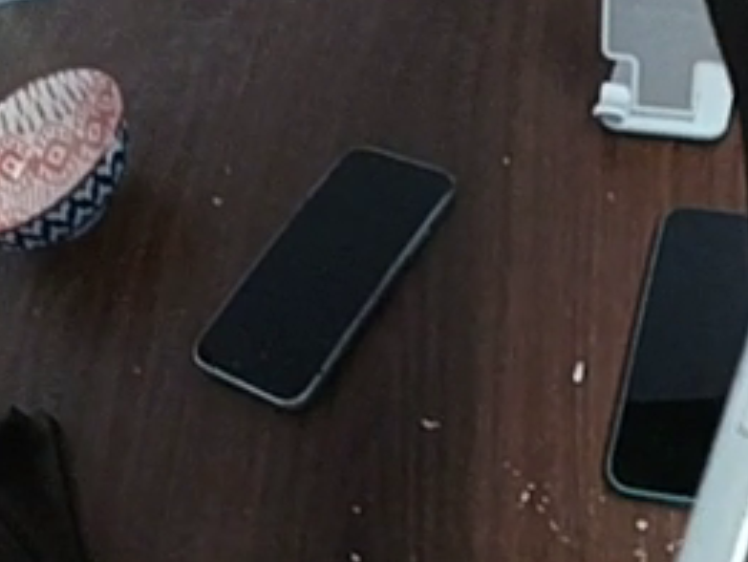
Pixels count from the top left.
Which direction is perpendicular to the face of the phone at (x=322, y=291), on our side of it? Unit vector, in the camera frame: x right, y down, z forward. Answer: x=-0.25, y=-0.60, z=-0.76
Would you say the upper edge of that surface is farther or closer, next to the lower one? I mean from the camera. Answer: farther
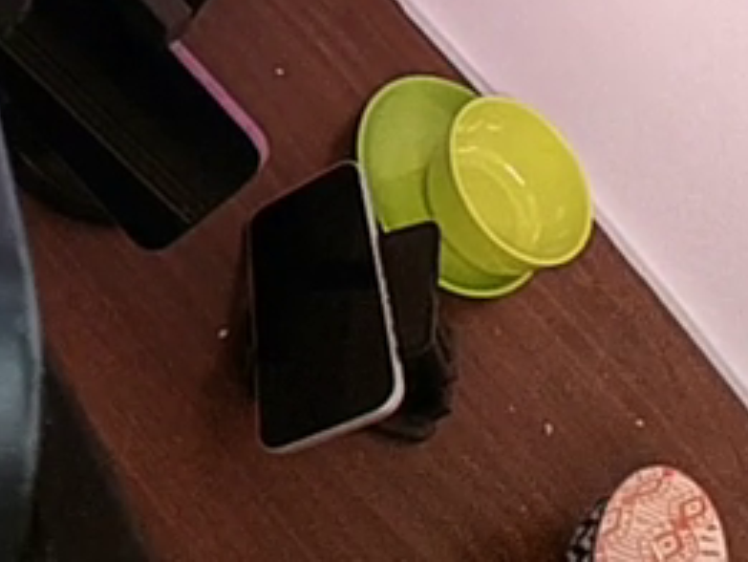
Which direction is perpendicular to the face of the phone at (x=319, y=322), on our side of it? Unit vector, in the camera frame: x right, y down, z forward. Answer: x=-0.50, y=-0.43, z=-0.75
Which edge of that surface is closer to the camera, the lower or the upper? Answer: lower
